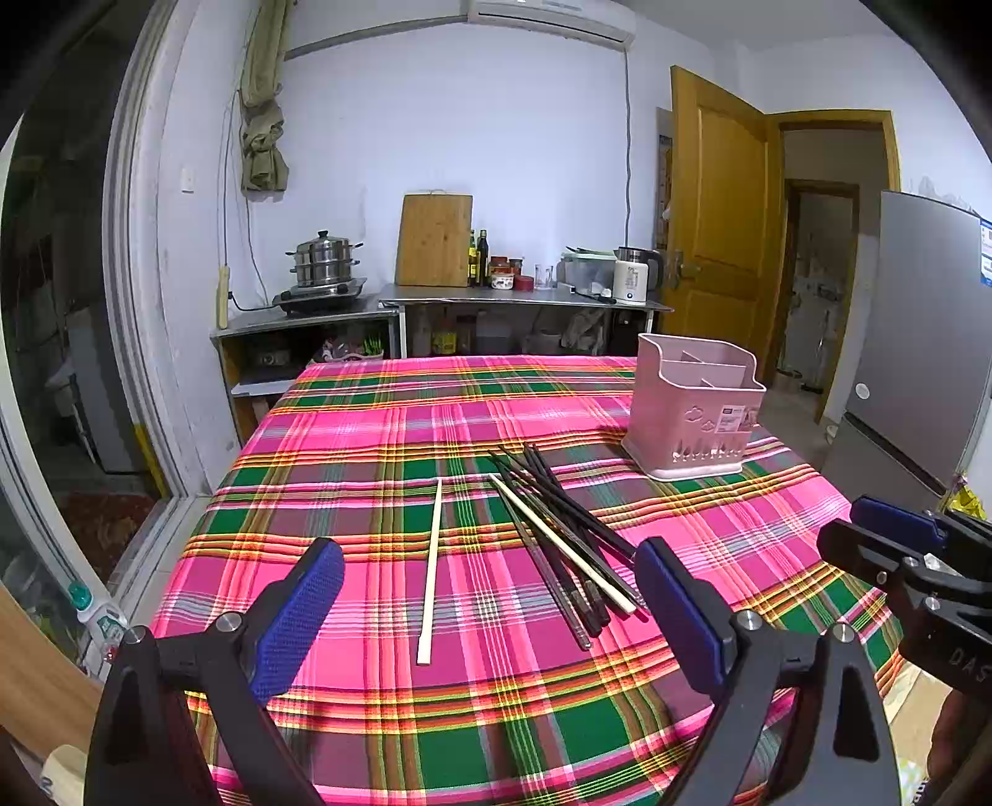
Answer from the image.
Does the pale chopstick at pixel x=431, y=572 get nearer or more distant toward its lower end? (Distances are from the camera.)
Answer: Nearer.
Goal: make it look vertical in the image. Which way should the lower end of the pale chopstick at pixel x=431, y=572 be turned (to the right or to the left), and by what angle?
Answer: Turn it to the right by 5°.
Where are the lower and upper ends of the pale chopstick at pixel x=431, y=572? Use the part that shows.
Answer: x=424, y=665 and x=440, y=478
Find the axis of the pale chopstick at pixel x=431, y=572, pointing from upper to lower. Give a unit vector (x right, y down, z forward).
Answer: x=0.05, y=0.48, z=-0.88
